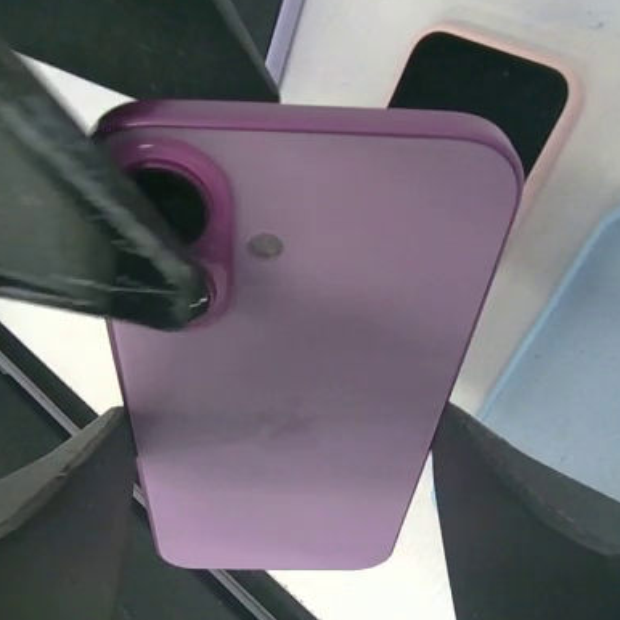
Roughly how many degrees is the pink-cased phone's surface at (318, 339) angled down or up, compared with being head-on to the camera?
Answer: 44 degrees down
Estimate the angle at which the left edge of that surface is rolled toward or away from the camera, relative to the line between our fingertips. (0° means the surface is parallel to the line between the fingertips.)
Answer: 0 degrees
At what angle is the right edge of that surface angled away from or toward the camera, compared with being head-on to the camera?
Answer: 2 degrees away
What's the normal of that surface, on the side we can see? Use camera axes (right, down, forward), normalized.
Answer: x=0.02, y=0.66, z=-0.75
